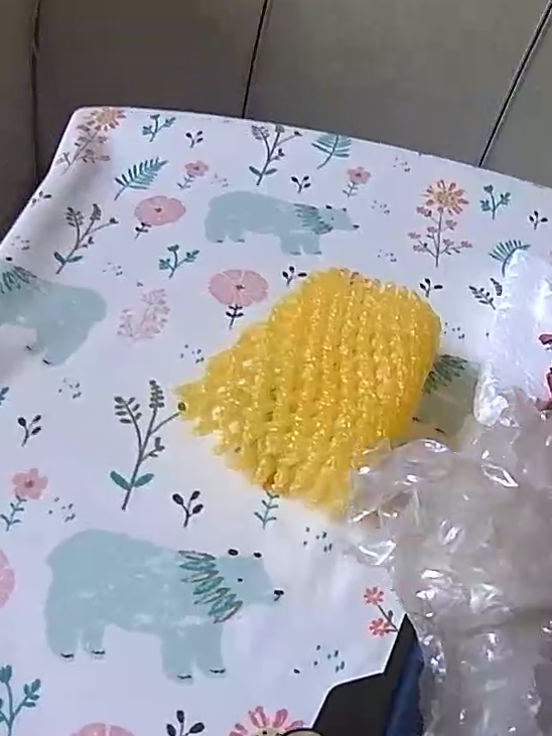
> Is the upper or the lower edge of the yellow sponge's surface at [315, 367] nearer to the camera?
lower
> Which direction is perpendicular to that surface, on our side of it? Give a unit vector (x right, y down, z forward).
(-0.01, -0.67, -0.74)
